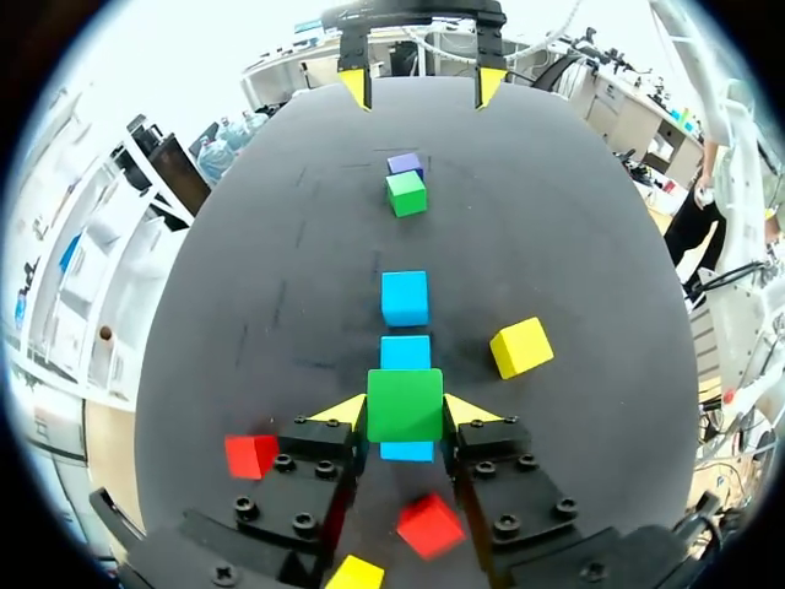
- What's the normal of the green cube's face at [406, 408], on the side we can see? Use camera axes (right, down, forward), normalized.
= [-0.13, -0.47, -0.87]
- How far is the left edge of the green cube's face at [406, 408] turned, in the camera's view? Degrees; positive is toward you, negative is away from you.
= -5
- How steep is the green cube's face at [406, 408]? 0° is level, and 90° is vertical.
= 3 deg
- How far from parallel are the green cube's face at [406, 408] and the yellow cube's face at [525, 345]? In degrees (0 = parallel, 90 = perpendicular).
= 2 deg
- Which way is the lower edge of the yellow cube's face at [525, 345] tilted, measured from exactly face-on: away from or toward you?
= toward
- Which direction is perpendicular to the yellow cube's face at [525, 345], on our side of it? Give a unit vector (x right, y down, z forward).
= [-0.11, -0.44, -0.89]
